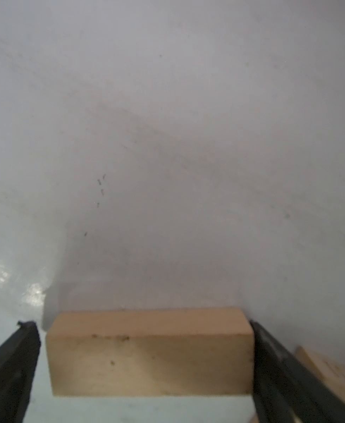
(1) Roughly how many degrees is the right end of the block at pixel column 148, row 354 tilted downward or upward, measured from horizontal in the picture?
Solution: 0°
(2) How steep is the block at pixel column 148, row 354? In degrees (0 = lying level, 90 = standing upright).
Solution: 0°
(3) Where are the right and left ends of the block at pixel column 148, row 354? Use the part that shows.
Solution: column 257, row 355 and column 43, row 353
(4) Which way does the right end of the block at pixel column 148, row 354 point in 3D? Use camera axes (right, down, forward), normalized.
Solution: x=1.00, y=-0.03, z=0.08
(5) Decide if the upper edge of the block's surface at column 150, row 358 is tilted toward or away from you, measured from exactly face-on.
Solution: toward
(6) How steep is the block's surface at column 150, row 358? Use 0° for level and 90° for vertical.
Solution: 4°
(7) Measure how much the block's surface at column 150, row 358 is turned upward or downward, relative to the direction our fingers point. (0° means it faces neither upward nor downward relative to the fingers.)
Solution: 20° up
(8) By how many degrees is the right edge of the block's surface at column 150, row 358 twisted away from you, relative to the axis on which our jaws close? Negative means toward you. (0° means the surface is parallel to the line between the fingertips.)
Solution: -3
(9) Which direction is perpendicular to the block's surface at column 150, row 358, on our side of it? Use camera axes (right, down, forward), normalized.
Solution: x=0.09, y=0.16, z=-0.98
